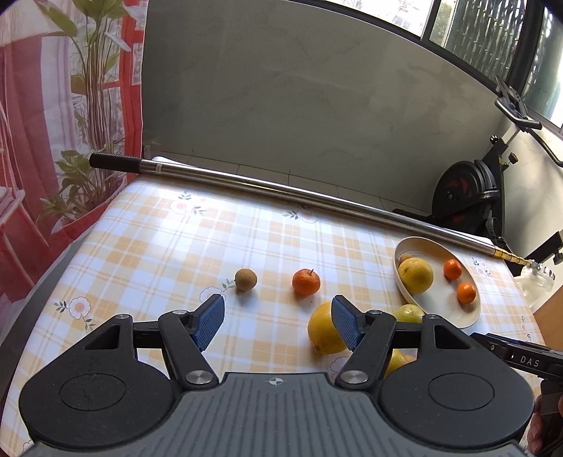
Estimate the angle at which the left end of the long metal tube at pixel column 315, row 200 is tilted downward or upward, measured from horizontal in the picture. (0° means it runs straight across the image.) 14° upward
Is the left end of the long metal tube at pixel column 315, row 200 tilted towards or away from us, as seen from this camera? towards us
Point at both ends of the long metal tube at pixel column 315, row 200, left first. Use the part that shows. column 90, row 159 and column 530, row 264
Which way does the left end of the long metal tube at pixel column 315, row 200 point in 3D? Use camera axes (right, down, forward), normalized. (-0.97, -0.21, -0.10)
